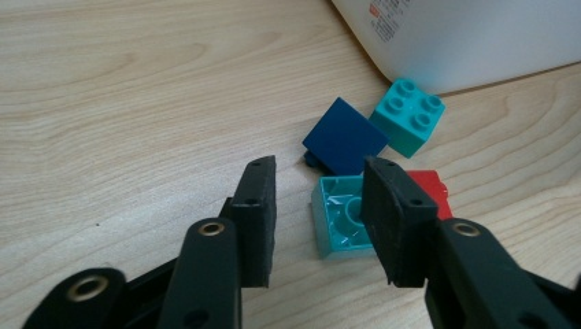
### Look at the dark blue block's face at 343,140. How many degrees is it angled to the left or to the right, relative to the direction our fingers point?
left by 21°

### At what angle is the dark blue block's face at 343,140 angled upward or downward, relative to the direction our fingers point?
up by 14°

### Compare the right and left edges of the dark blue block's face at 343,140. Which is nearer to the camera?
right

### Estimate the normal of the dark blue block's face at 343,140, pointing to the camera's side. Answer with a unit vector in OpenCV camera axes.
(-0.34, 0.06, -0.94)

